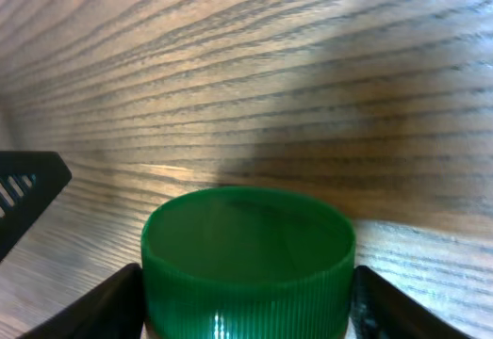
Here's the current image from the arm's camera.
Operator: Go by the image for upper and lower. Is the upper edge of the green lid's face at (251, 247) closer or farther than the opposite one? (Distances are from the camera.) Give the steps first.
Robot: Normal (right, down, forward): [0.03, -0.93, -0.37]
Result: farther
